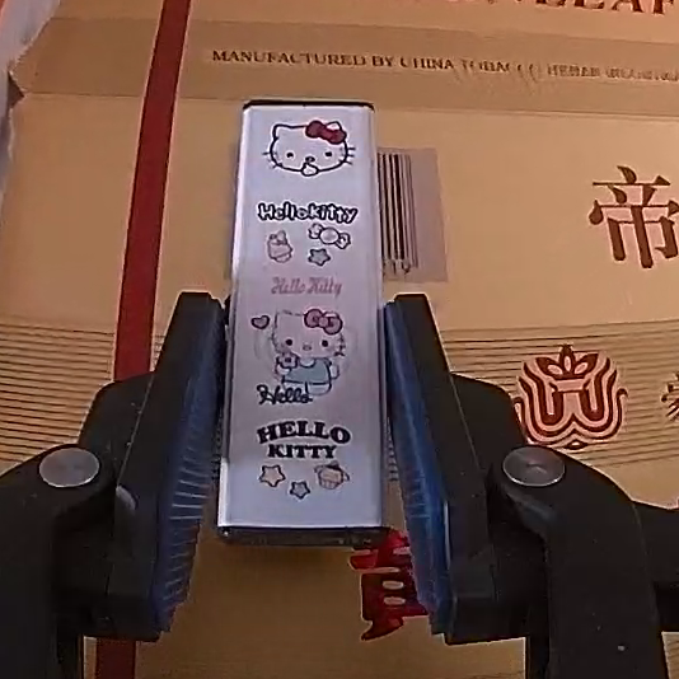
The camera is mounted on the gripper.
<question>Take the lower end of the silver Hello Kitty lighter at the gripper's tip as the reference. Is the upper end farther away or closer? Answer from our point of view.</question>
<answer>farther away</answer>
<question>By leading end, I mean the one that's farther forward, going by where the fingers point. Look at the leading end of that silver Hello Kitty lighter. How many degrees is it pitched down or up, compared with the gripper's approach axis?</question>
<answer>35 deg up</answer>
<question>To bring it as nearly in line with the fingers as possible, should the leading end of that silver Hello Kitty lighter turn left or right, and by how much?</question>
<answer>0 deg</answer>
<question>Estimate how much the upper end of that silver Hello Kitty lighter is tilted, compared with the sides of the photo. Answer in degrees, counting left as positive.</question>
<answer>0</answer>
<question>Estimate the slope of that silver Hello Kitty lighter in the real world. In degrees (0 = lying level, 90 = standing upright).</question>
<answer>2 deg</answer>
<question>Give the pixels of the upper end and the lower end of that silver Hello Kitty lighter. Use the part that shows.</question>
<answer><309, 103> and <309, 544></answer>
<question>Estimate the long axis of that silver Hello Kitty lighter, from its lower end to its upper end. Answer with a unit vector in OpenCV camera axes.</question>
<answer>[-0.02, -0.92, 0.39]</answer>
